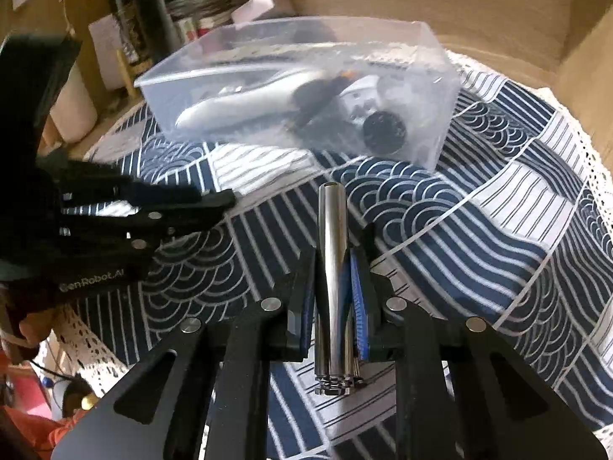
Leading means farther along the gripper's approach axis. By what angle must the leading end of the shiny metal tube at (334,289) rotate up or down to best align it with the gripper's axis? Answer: turn it down by 45 degrees
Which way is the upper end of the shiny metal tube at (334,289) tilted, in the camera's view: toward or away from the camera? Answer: away from the camera
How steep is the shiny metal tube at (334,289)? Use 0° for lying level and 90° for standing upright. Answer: 11 degrees
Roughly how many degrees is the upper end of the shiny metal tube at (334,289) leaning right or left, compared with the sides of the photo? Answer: left by 1 degree
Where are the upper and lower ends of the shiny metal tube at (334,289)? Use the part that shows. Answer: (333,182) and (335,394)
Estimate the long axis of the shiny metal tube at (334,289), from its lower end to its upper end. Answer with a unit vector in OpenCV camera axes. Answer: (0.03, -0.93, 0.37)
